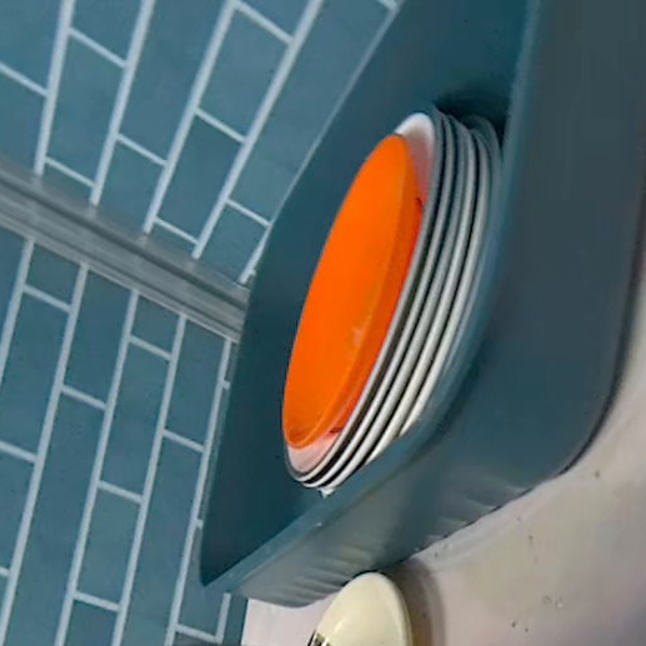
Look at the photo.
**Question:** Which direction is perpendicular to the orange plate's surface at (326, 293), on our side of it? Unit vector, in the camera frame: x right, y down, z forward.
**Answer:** x=-0.90, y=-0.38, z=-0.23

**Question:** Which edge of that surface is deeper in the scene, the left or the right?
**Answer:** Left.

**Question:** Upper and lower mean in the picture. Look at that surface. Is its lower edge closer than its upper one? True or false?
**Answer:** True.

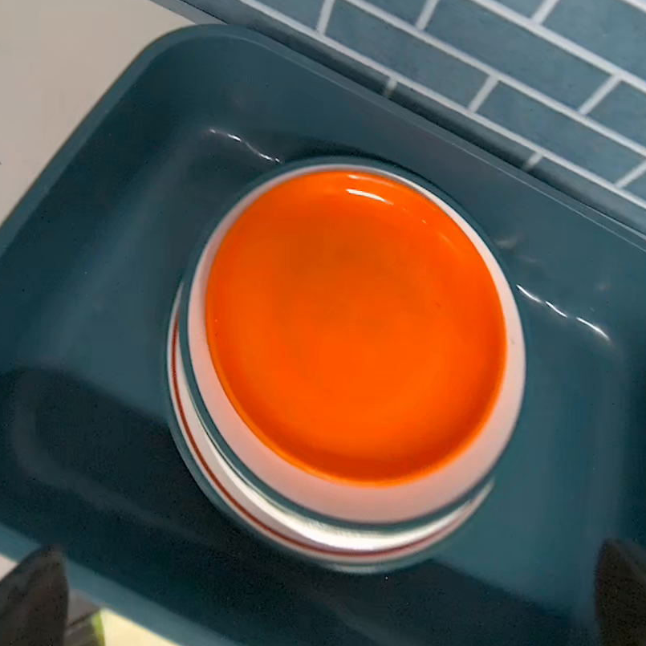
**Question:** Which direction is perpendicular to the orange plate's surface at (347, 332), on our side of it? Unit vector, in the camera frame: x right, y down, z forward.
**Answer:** x=0.22, y=-0.30, z=-0.93

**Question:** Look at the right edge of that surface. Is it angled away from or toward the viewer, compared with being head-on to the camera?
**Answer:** Away.

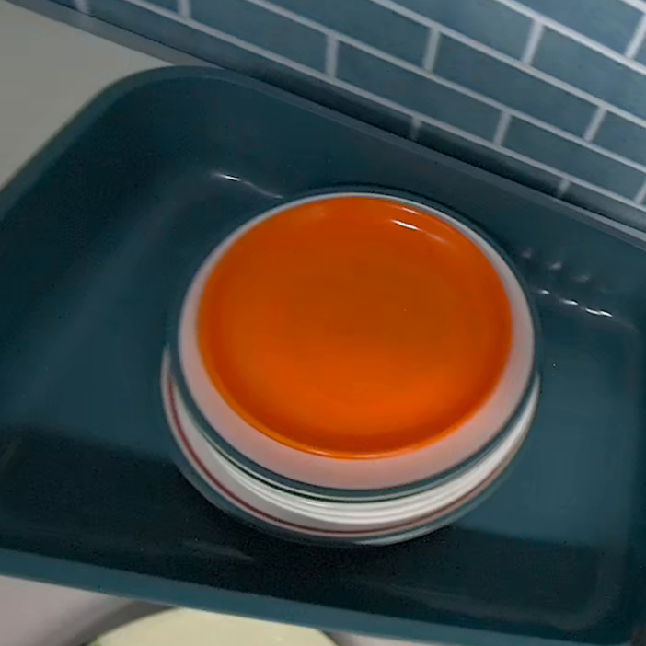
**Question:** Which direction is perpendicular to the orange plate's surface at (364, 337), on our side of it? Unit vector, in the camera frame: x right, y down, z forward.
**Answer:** x=0.03, y=-0.47, z=-0.88

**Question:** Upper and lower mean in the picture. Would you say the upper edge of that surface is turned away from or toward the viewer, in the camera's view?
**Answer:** Away.

